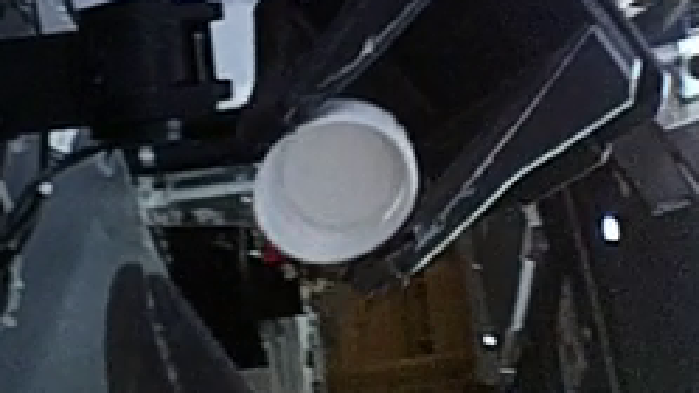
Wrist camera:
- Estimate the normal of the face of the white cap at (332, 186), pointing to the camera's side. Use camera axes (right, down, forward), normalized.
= (0.11, 0.26, -0.96)
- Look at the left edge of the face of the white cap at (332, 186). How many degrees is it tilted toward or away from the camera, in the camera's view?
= 5° toward the camera
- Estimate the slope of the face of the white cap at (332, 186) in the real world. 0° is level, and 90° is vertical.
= 85°
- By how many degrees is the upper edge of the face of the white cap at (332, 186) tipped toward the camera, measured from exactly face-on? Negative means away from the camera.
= 15
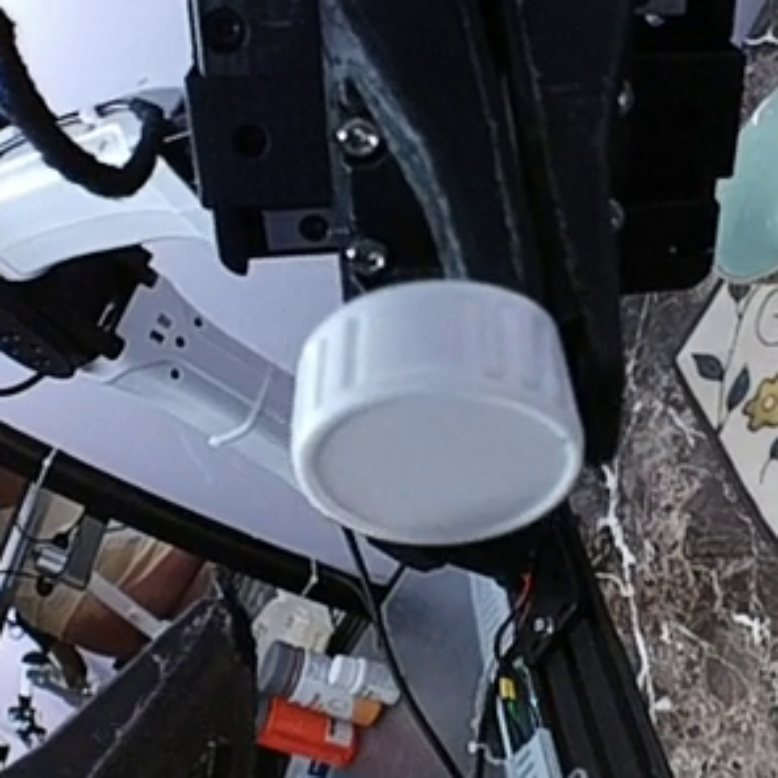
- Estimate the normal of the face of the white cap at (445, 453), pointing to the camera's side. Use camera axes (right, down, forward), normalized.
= (-0.01, 0.74, -0.67)
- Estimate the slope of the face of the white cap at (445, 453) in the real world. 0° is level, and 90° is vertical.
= 83°
